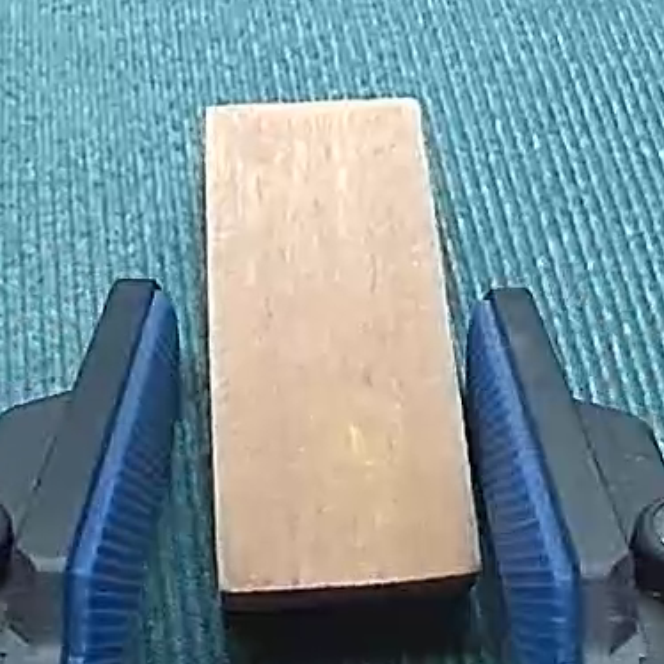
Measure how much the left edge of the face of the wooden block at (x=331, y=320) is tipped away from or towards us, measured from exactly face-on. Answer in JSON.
{"direction": "towards", "degrees": 1}
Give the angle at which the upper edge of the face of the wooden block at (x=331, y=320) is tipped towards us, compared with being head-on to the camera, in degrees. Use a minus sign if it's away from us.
-26
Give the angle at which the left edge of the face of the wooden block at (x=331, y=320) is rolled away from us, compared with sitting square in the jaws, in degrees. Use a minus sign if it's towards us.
0
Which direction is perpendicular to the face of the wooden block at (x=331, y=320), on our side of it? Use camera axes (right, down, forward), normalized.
[0.02, -0.43, -0.90]
